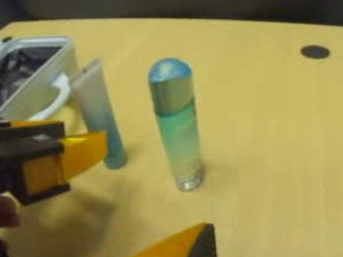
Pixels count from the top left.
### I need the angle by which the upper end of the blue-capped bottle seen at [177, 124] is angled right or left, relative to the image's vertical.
12 deg left

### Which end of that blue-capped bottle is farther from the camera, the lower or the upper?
lower

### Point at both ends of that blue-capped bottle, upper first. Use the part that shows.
[166, 58] and [193, 190]

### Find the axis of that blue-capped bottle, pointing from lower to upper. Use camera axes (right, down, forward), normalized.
[-0.15, -0.75, -0.64]

